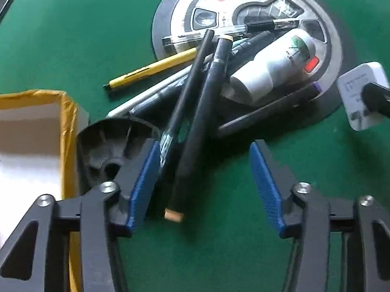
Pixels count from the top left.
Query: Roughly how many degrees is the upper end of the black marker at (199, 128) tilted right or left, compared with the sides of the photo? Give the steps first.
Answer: Ends: upper (228, 35); lower (170, 220)
Result: 17 degrees right
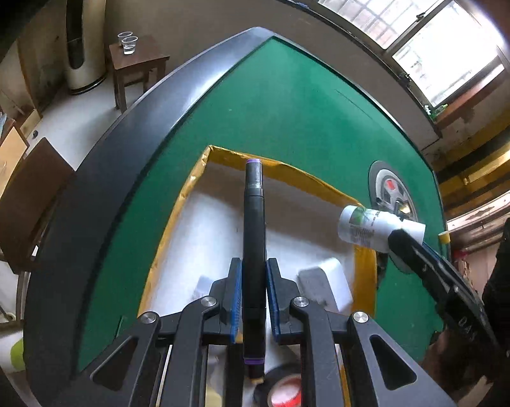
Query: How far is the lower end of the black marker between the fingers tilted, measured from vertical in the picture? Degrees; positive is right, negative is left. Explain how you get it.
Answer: Ends: lower (254, 383); upper (253, 158)
Result: 0
